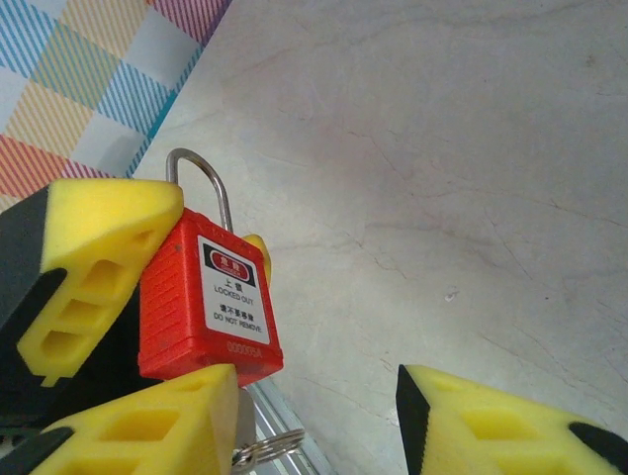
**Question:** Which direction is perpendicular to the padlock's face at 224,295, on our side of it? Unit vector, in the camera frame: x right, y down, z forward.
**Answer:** (0.81, -0.47, -0.35)

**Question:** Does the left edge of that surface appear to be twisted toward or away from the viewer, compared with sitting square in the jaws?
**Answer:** Toward.

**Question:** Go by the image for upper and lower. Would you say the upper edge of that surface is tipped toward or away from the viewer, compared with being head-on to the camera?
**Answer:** Away.

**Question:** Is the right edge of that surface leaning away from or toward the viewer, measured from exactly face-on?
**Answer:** Away.

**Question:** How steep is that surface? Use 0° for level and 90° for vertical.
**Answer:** 85 degrees.

